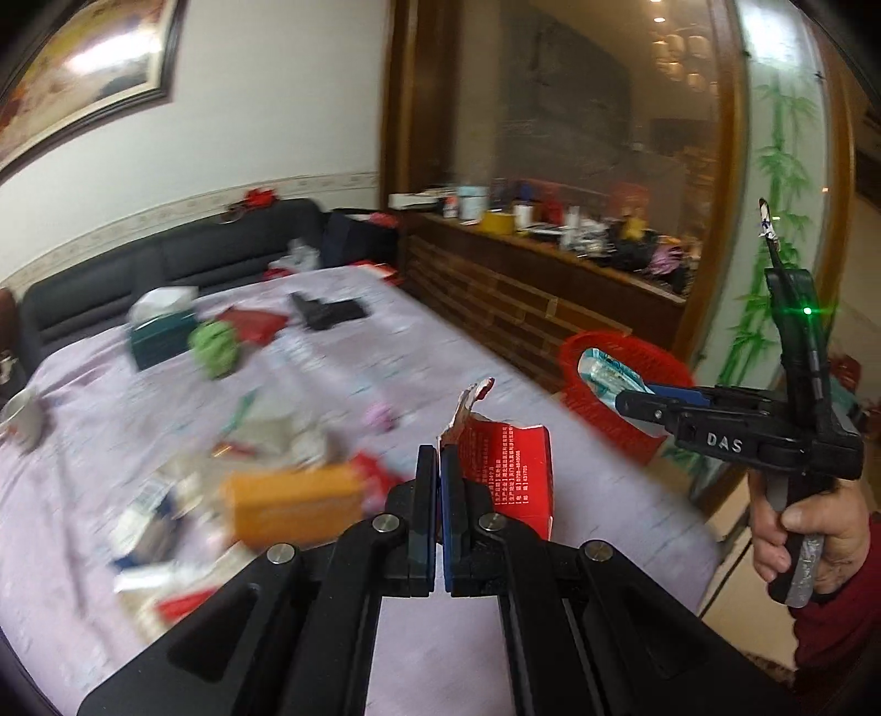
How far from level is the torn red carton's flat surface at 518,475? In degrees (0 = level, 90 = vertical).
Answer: 17°
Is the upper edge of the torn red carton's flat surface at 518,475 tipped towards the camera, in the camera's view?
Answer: no
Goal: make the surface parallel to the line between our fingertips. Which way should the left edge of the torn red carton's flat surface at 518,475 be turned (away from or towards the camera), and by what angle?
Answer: turn it towards the camera by 11°
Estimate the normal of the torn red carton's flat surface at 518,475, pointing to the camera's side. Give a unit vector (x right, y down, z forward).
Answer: [-0.17, -0.71, -0.68]
